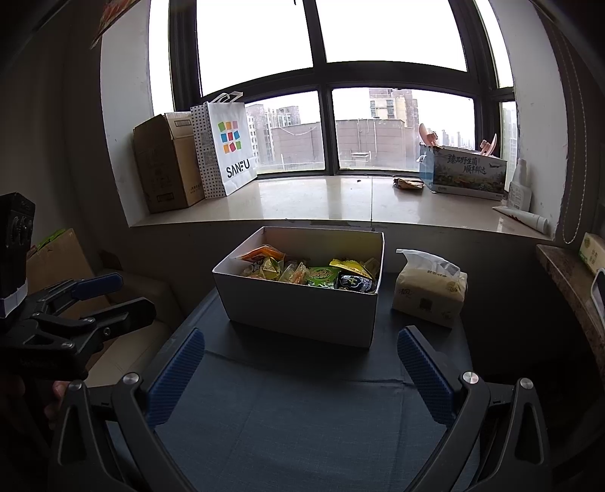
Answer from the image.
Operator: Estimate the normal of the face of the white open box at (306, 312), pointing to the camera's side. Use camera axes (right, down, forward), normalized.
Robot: x=-0.33, y=0.47, z=-0.82
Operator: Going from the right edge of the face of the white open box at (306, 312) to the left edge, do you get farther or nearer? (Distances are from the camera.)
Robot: Farther.
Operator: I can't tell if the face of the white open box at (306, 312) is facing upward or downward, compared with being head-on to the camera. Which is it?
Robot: Down.
